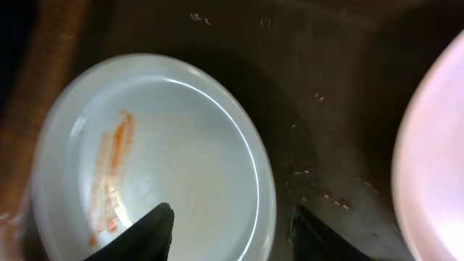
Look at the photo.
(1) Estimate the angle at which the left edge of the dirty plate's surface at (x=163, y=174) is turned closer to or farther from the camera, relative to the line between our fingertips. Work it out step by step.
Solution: Normal (right, down, forward): (-0.28, 0.03, -0.96)
Line between the fingertips: (1.00, 0.01, 0.00)
Result: 17° farther from the camera.
